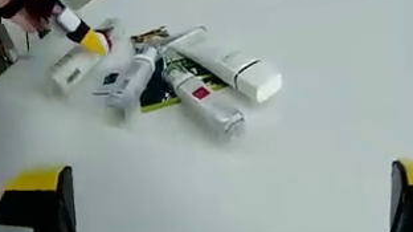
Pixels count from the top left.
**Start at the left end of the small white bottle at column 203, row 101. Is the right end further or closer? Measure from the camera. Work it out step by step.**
Ends: right column 240, row 132; left column 166, row 68
Axis, left to right (right, down, forward): x=0.60, y=0.54, z=-0.59
Result: closer

